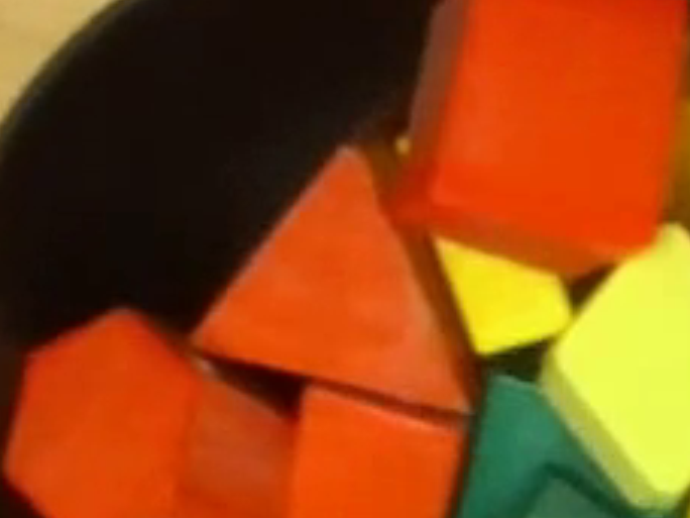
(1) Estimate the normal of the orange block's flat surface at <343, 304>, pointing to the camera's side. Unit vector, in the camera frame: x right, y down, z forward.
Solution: x=-0.20, y=0.31, z=-0.93
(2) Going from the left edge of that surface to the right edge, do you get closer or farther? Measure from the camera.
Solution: Closer
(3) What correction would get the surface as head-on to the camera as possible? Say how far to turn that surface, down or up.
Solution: Turn it 19° up
